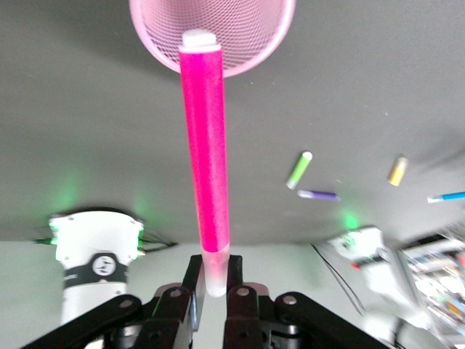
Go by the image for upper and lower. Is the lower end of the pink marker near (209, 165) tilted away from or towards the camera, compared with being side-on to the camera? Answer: away from the camera
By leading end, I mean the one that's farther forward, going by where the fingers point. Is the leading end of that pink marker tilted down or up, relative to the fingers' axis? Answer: down
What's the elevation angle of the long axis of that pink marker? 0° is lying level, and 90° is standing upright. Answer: 25 degrees
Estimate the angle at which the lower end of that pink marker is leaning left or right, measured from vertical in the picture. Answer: 4 degrees right
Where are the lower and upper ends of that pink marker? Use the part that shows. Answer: (219, 296) and (199, 29)
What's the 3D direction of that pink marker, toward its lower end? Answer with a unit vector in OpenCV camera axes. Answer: [0.01, 0.79, 0.61]
